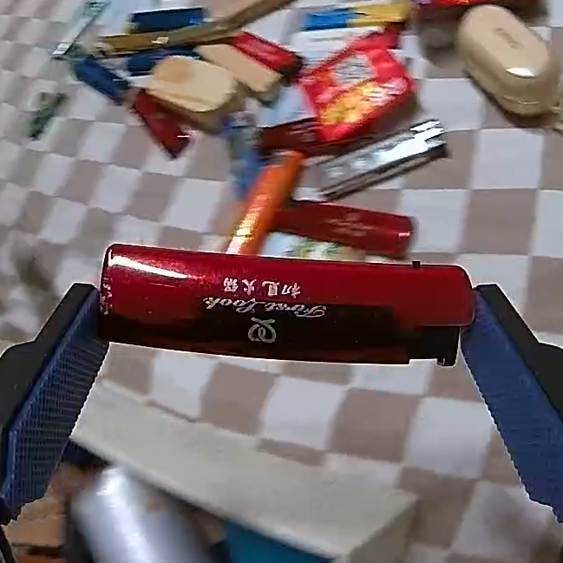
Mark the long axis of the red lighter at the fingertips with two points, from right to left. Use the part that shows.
(475, 320) and (98, 288)
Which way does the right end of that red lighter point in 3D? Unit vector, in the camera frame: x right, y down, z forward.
[1.00, 0.09, -0.03]
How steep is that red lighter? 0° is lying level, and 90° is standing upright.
23°
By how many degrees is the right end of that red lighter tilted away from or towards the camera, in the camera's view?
towards by 1°
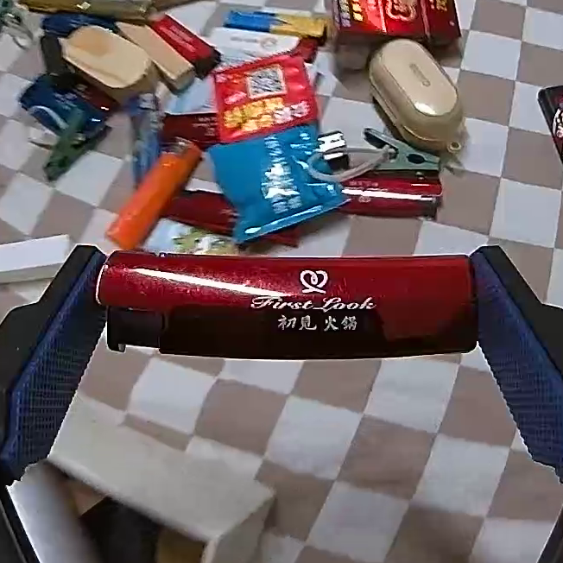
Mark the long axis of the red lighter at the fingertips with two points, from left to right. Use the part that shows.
(95, 300) and (476, 304)
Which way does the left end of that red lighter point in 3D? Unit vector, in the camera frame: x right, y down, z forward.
[-1.00, -0.02, -0.07]
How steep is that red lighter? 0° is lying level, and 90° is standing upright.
12°
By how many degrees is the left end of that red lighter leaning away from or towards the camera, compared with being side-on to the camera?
towards by 5°
